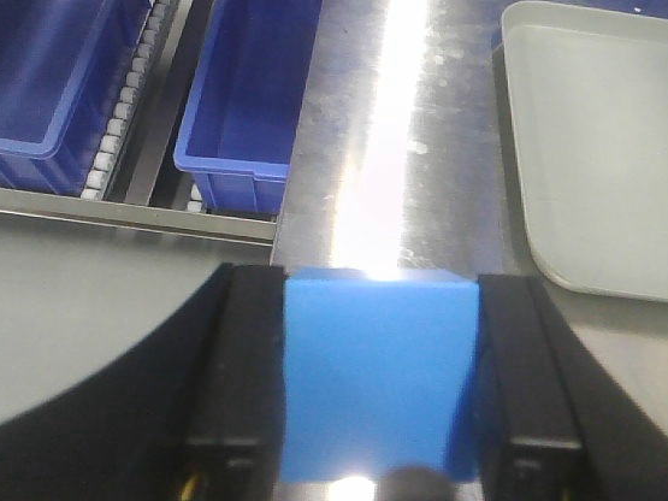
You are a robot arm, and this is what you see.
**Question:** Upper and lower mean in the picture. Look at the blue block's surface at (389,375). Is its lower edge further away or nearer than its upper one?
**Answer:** further away

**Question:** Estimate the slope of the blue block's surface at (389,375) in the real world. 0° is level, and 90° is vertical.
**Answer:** 43°

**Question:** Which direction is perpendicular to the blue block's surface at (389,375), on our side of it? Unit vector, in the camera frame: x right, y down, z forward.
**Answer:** x=0.01, y=0.20, z=-0.98

